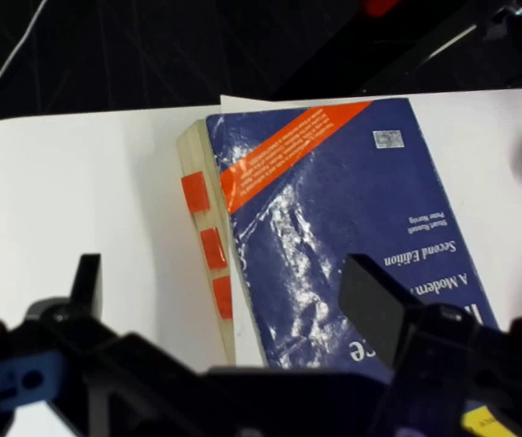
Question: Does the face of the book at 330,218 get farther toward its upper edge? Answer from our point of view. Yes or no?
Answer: Yes.

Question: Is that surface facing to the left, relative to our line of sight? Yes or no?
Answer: No.

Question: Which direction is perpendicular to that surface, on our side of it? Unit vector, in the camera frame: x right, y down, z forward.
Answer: (0.49, -0.24, -0.84)

